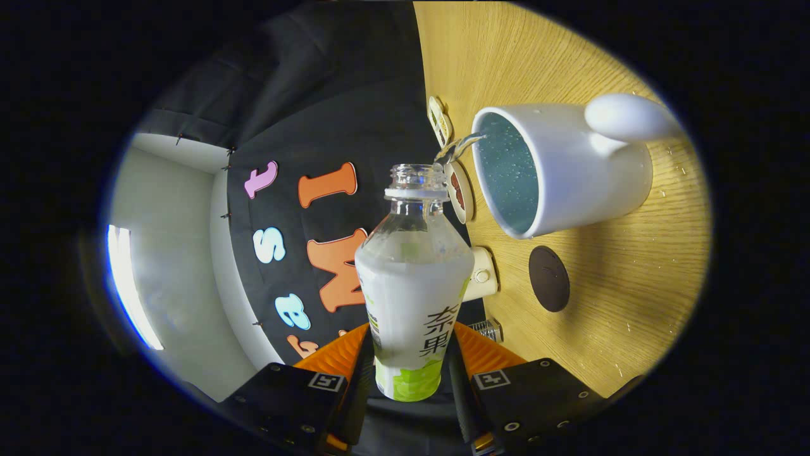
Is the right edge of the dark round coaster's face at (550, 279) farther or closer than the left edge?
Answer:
closer
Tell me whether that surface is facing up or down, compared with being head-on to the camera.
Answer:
down
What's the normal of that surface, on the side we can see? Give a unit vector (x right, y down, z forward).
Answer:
x=-0.97, y=0.23, z=0.06
